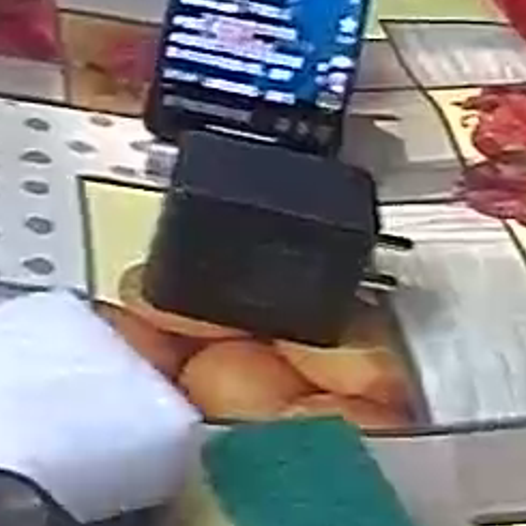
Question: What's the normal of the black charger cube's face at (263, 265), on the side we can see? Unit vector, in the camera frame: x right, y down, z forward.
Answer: (0.03, 0.44, -0.90)

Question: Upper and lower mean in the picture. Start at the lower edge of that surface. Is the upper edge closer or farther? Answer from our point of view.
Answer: Closer.

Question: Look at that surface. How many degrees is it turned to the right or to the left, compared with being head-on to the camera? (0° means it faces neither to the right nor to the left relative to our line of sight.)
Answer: 2 deg to the right.

